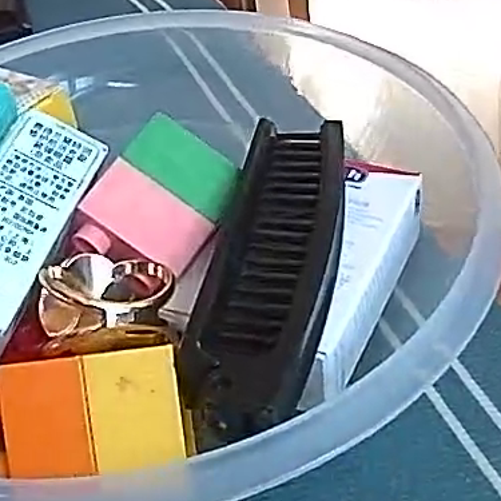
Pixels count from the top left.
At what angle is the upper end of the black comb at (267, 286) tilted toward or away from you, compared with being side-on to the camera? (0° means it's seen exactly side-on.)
away from me by 46 deg
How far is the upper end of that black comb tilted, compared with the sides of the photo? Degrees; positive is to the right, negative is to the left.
16
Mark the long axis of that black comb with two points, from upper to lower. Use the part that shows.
(317, 115) and (217, 456)
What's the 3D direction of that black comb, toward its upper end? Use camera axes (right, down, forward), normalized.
x=0.22, y=-0.67, z=0.71
